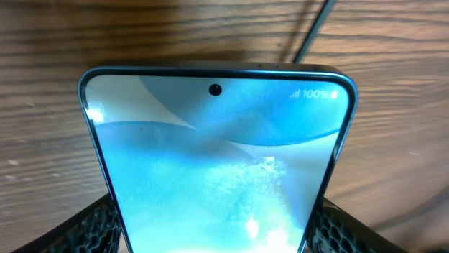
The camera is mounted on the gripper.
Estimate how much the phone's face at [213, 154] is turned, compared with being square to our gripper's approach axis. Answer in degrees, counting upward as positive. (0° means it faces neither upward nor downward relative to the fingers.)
-3
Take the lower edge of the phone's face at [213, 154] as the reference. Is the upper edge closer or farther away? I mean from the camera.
Closer
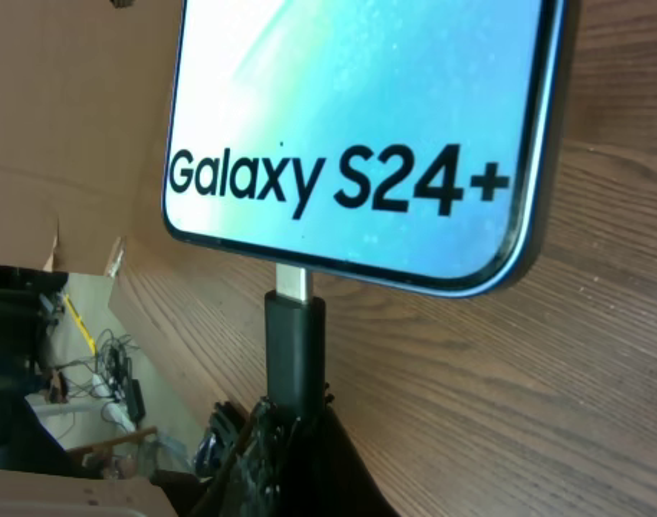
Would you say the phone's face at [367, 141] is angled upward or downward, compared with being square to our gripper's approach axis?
Up
